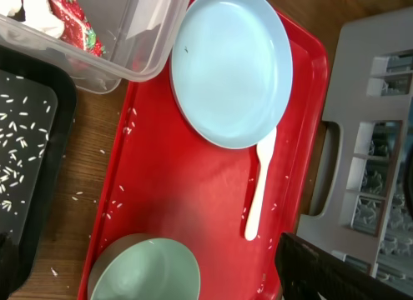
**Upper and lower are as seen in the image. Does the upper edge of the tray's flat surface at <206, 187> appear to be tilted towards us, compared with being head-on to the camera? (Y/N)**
Y

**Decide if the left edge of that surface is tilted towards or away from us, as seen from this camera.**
Towards

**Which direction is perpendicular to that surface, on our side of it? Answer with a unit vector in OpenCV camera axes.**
[0.61, 0.09, -0.78]

